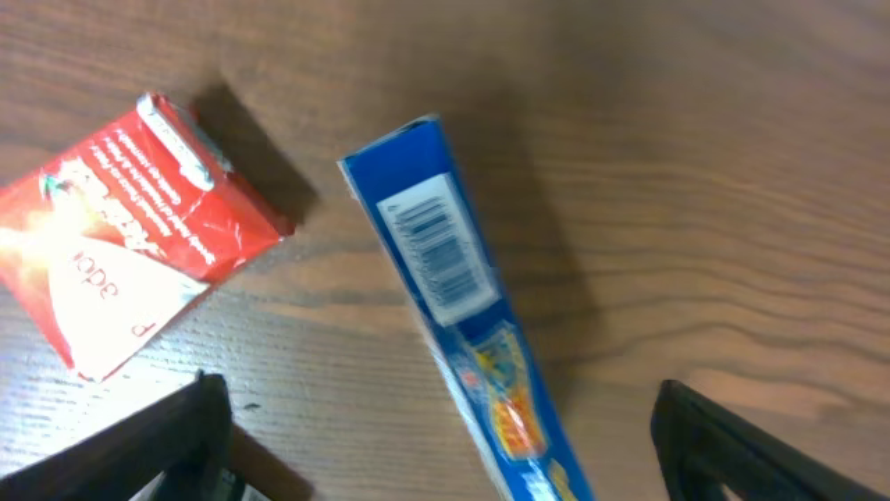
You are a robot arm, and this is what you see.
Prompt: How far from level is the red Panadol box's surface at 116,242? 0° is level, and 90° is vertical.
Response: 2 degrees

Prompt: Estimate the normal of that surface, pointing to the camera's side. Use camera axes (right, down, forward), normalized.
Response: [0.18, 0.05, -0.98]

